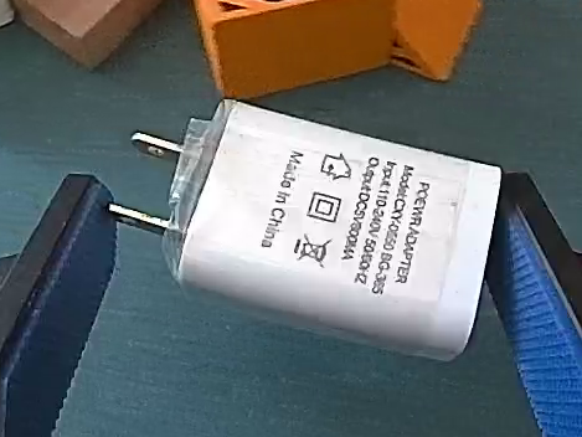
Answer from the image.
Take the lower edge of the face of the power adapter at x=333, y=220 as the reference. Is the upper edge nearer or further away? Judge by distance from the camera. Further away
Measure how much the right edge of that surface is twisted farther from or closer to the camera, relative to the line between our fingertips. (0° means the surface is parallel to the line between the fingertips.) 0 deg
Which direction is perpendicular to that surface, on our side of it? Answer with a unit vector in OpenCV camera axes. (0.00, -0.29, -0.96)
